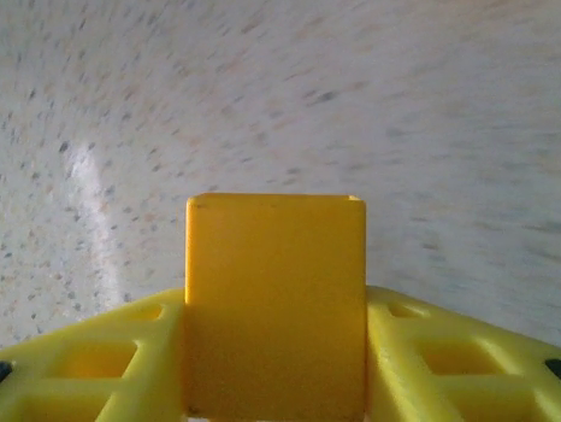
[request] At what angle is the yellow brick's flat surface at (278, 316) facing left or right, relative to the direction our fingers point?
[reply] 3 deg left
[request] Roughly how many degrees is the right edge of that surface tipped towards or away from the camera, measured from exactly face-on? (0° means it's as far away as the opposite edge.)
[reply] 2 deg towards the camera
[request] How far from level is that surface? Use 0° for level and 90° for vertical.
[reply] 8 deg
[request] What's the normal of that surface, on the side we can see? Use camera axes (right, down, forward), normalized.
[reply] (-0.02, 0.03, -1.00)
